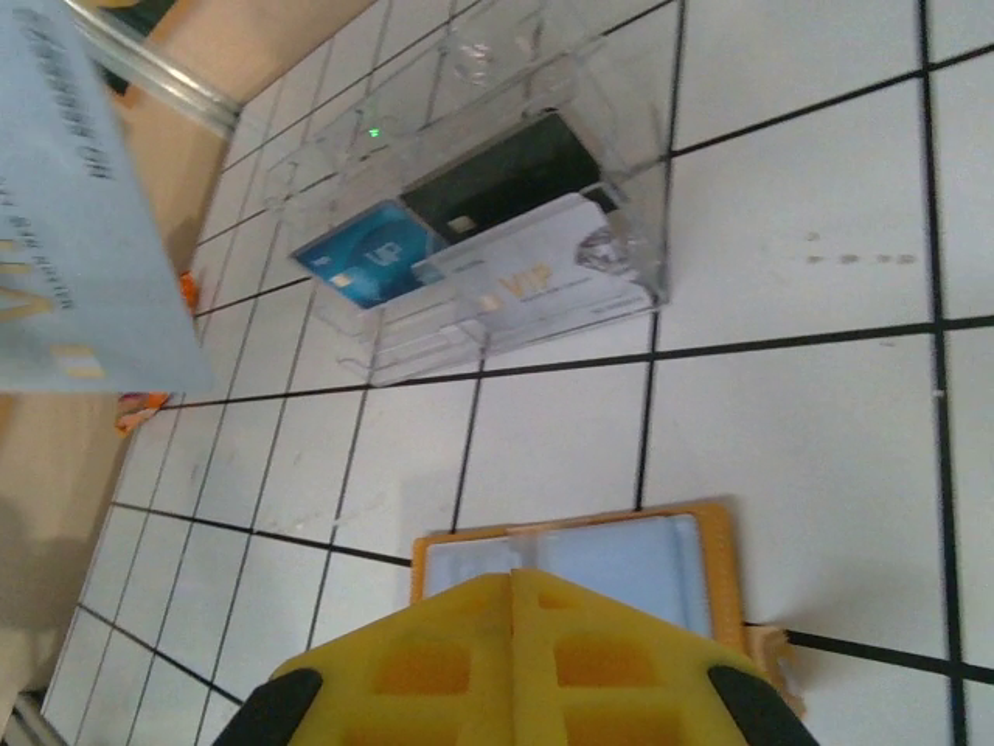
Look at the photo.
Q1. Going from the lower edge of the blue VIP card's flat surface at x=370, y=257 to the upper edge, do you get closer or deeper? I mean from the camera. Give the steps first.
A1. Normal (right, down, forward): x=-0.20, y=0.85, z=-0.48
Result: Closer.

